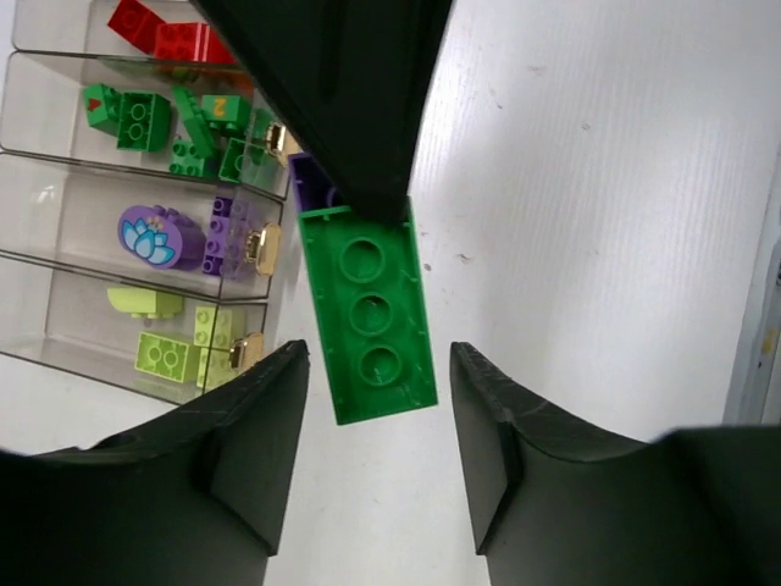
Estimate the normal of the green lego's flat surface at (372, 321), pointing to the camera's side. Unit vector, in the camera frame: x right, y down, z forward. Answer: [0.14, 0.15, -0.98]
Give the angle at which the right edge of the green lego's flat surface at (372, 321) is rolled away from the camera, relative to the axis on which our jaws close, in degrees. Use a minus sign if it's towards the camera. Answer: 9
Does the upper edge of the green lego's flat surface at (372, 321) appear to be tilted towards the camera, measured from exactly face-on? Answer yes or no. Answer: yes
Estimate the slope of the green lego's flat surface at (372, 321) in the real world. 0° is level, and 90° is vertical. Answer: 24°
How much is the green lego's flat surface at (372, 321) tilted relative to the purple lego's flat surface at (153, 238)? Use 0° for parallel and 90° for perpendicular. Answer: 23°
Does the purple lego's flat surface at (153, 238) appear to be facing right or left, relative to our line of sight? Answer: left
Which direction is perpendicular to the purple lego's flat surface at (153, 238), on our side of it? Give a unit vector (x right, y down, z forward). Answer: [-0.23, 0.00, -0.97]
